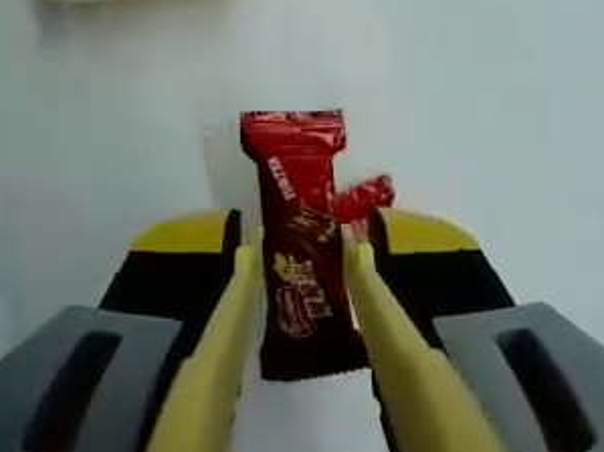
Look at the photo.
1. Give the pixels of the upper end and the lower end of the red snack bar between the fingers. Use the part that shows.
(294,110) and (313,379)
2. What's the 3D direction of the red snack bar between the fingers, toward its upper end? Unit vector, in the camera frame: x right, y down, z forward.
x=-0.06, y=-0.99, z=0.09
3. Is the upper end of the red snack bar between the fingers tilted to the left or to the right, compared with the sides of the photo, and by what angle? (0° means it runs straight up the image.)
left by 4 degrees
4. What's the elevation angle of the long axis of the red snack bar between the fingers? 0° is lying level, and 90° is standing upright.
1 degree
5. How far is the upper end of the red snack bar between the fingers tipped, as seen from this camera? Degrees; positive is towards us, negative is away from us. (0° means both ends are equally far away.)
-3
